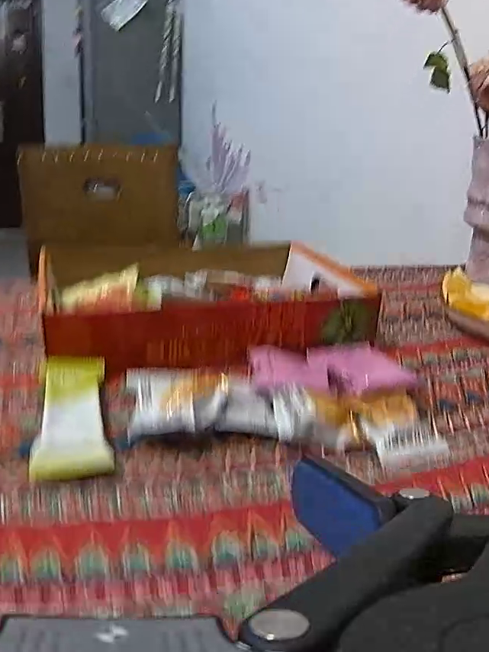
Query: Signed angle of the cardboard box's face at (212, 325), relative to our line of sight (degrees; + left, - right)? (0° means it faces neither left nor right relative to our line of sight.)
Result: -18
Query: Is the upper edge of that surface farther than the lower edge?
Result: no
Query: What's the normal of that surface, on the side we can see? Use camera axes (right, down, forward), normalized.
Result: [0.33, 0.37, -0.87]
